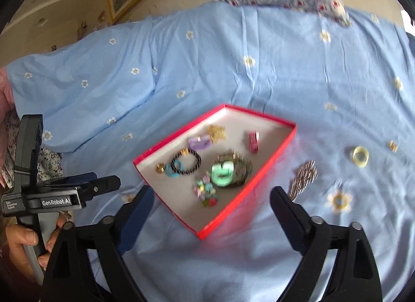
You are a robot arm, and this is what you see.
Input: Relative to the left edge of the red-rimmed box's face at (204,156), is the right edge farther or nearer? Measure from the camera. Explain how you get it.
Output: Normal (right, down, forward): x=-0.19, y=-0.76, z=-0.62
Result: Nearer.
